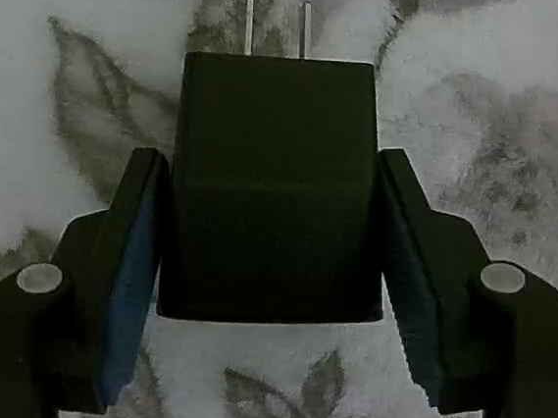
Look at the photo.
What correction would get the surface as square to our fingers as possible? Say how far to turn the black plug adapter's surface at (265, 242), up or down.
turn it 20° down

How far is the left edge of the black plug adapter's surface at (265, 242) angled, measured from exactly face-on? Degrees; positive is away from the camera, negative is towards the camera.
-4

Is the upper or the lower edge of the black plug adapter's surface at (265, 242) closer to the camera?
the upper edge

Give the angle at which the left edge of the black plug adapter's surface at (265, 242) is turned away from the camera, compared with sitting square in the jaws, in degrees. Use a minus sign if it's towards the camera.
-3

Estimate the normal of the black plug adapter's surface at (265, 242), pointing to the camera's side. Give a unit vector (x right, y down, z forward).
[0.09, 0.23, -0.97]

